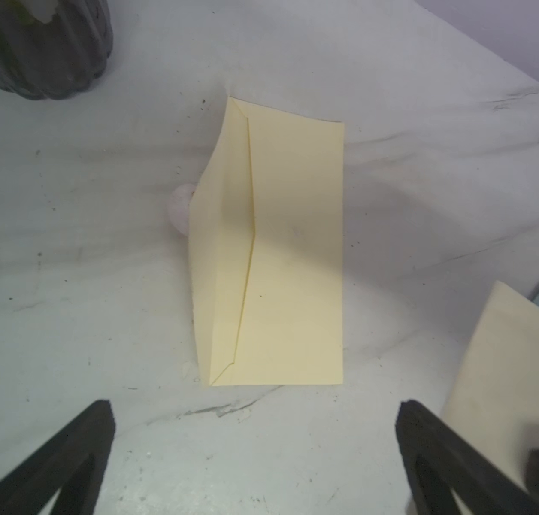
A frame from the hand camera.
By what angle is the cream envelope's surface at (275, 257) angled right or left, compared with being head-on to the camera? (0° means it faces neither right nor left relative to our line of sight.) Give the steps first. Normal (right, down, forward): [0.30, -0.14, -0.94]
Result: right by 19°
